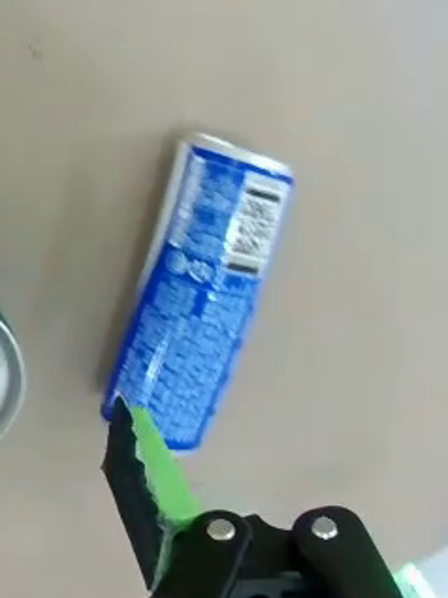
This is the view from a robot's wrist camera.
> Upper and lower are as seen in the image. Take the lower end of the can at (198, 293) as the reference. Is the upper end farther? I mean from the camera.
no
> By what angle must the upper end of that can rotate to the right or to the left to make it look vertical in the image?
turn it 17 degrees left
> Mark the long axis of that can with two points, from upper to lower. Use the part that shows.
(239, 142) and (147, 440)
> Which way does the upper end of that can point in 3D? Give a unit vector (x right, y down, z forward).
x=0.30, y=-0.93, z=-0.21
